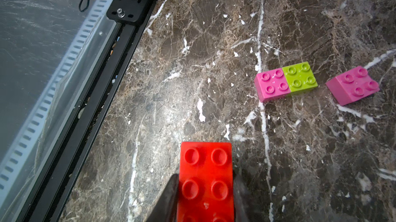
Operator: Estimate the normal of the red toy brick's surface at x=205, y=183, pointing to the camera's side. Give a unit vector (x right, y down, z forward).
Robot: [-0.07, -0.20, -0.98]
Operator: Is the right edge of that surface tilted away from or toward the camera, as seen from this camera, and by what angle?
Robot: toward the camera by 2°
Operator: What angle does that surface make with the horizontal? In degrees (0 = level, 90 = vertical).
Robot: 6°
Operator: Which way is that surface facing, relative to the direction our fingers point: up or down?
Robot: up
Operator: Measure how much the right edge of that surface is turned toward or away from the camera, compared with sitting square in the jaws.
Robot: toward the camera by 2°
